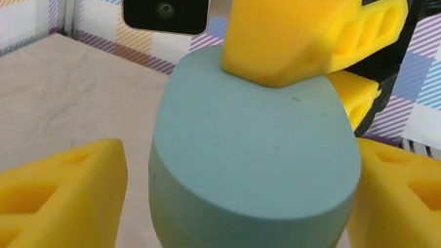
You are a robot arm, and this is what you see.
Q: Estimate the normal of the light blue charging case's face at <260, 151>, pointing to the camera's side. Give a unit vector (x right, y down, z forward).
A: x=0.12, y=-0.74, z=-0.66
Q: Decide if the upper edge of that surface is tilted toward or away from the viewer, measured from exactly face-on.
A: Away from the viewer
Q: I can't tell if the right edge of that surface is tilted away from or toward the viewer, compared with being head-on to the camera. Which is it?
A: Away from the viewer
